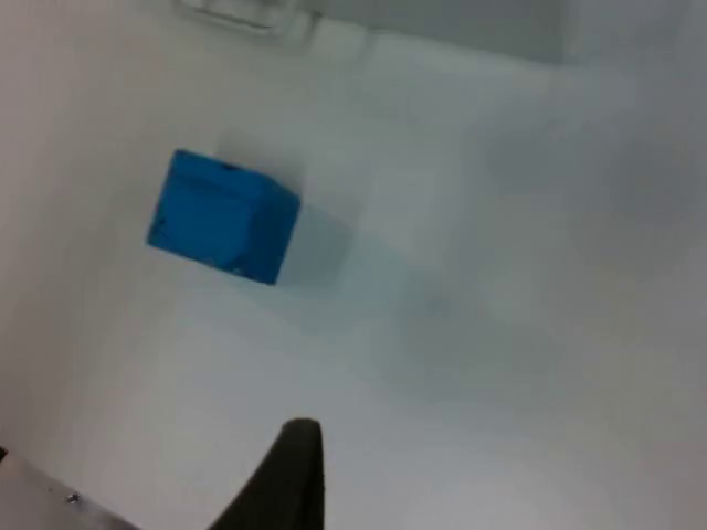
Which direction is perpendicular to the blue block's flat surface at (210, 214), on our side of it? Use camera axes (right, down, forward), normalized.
x=-0.24, y=-0.12, z=-0.96
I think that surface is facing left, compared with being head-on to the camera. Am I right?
Yes
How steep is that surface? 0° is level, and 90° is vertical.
1°
